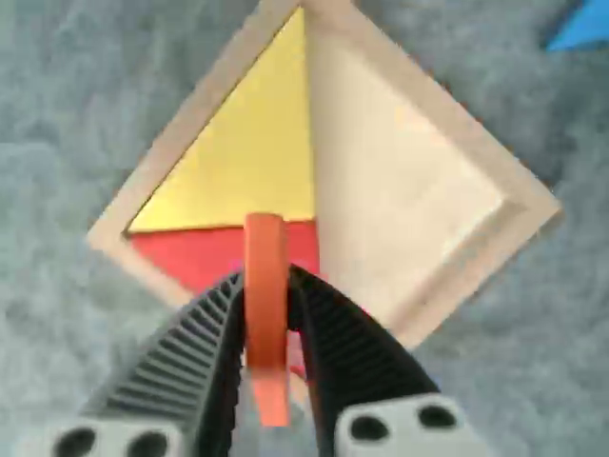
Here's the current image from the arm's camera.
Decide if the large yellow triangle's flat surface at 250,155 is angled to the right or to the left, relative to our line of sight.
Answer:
left
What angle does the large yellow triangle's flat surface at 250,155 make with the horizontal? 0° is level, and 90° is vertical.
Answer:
1 deg
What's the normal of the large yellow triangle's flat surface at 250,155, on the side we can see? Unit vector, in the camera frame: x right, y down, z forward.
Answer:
x=-0.08, y=0.23, z=-0.97
